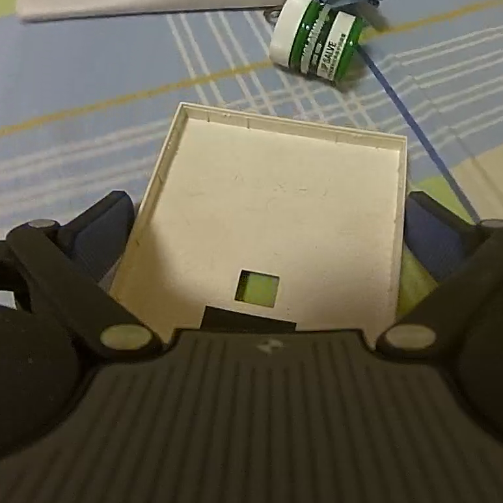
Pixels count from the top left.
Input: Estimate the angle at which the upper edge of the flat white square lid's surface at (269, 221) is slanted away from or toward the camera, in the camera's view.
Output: Away from the camera by 22°.
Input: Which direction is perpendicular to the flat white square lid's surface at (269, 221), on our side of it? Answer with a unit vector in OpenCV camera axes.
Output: x=-0.02, y=-0.32, z=-0.95
